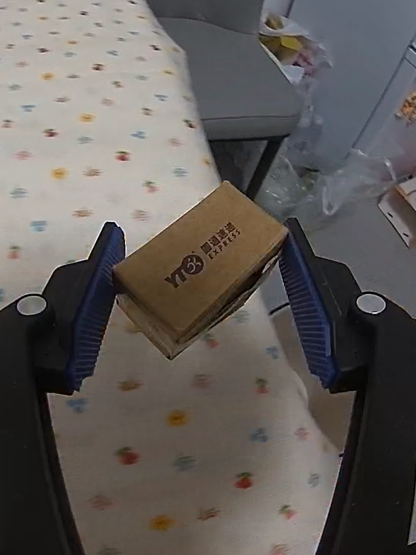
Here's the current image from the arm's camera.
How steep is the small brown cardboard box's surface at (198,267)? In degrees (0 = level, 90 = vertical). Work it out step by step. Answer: Normal (right, down, forward): x=0.10, y=-0.39, z=-0.92
Up: x=0.24, y=-0.43, z=-0.87
Result: 9°.
